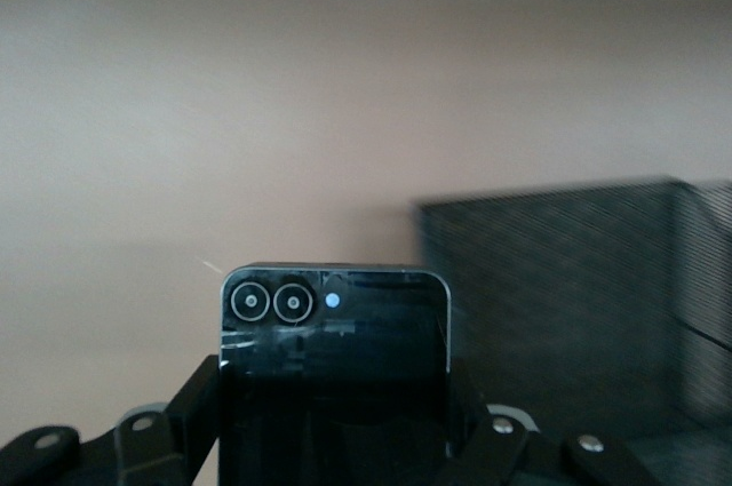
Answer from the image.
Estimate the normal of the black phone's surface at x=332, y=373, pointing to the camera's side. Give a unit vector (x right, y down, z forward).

(-0.02, 0.00, -1.00)

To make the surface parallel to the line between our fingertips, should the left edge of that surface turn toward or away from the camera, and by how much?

Turn it 1° toward the camera.

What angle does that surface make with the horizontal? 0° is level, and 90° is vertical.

11°.

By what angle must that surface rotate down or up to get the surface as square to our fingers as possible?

Turn it 10° down.

